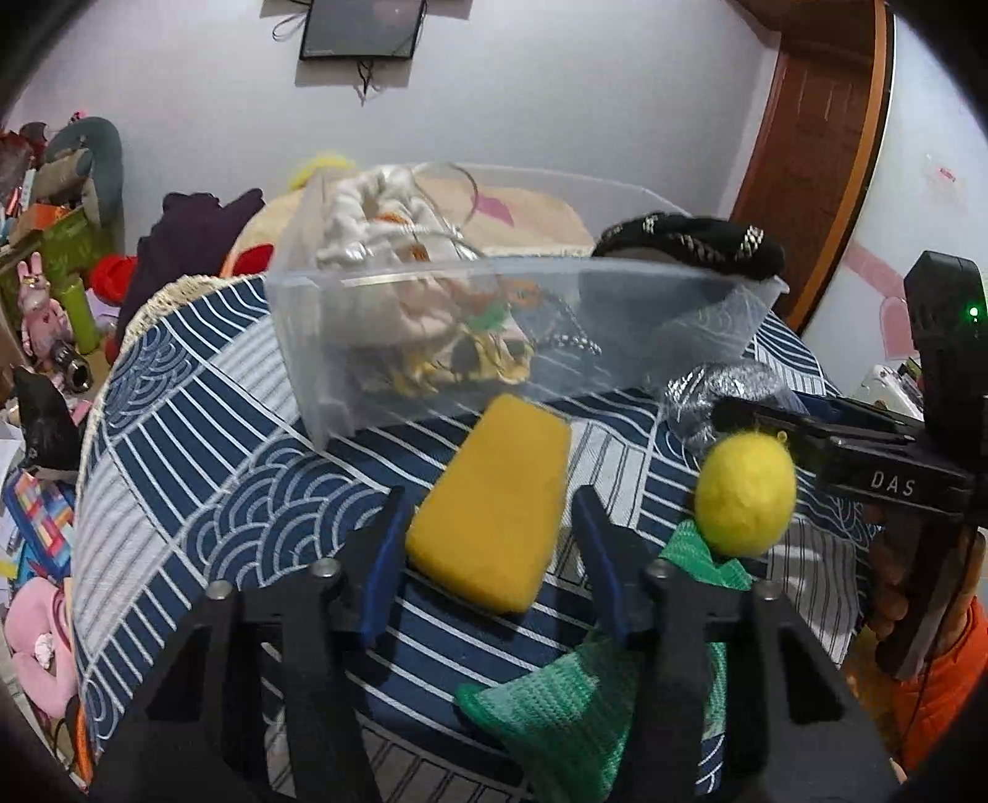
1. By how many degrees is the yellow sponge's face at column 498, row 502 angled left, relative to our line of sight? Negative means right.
-10
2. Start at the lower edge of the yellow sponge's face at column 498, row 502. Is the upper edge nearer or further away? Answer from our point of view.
further away
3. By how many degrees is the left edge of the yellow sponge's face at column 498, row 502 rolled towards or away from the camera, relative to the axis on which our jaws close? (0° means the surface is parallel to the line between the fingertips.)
7 deg towards the camera
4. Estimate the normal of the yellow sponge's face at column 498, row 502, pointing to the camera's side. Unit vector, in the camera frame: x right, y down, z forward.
x=0.14, y=-0.65, z=-0.74
